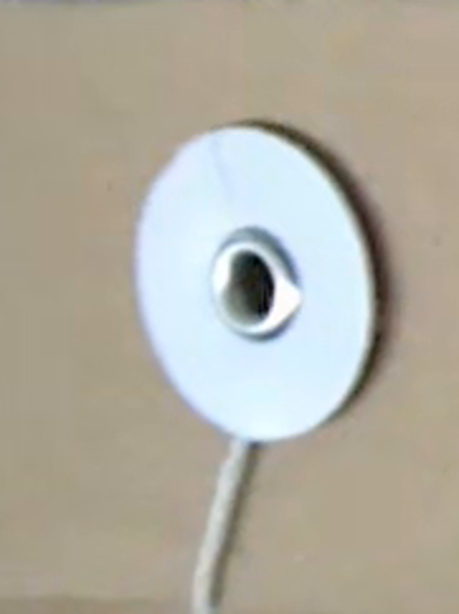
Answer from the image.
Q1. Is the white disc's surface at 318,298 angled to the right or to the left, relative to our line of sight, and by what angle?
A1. 48 degrees to the left.

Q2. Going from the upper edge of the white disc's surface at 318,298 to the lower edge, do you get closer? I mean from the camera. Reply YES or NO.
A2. NO

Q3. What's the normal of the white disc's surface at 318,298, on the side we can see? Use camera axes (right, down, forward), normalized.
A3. (-0.75, 0.22, -0.63)

